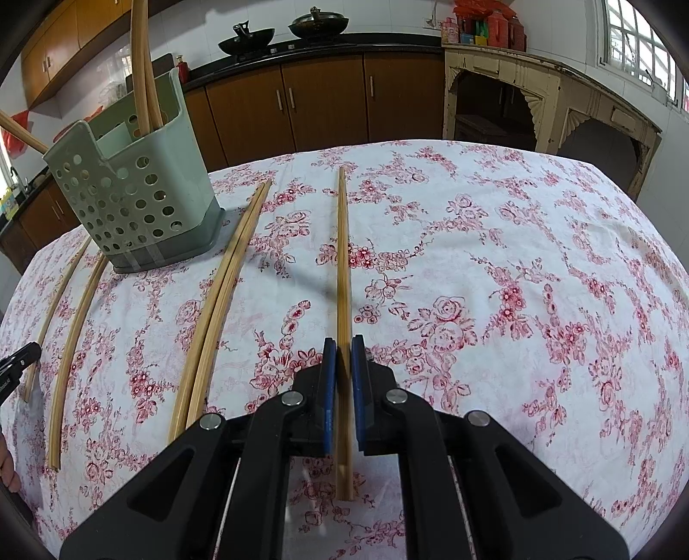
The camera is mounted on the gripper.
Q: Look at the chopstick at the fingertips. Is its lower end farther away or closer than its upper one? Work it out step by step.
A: Ends: lower (345,500); upper (342,166)
Axis, upper to lower (right, down, forward): [0.01, 0.76, -0.65]
Result: Closer.
